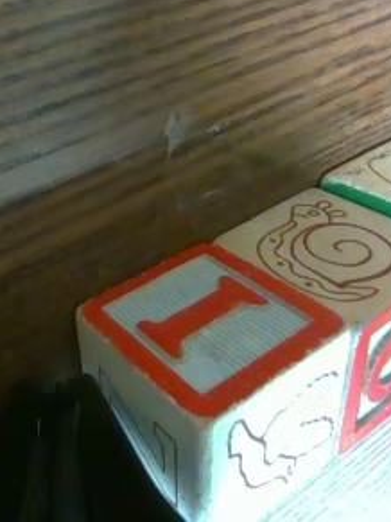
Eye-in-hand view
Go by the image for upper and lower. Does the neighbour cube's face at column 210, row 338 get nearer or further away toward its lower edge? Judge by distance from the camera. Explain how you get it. Normal (right, down, forward): (0.04, -0.77, -0.63)
Result: Nearer.
